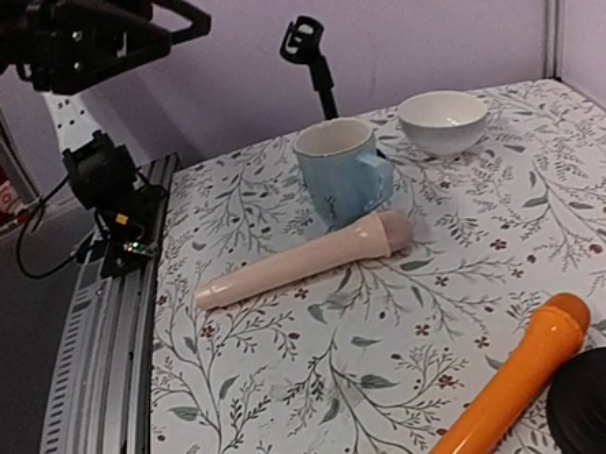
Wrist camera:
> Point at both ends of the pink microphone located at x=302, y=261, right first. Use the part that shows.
x=410, y=222 and x=195, y=303
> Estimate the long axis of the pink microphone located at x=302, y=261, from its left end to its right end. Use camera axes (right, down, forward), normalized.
x=0.93, y=-0.35, z=-0.08
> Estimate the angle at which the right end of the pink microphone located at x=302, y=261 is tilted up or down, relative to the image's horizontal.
up by 21 degrees
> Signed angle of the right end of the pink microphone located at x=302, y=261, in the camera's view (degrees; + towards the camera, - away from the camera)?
7
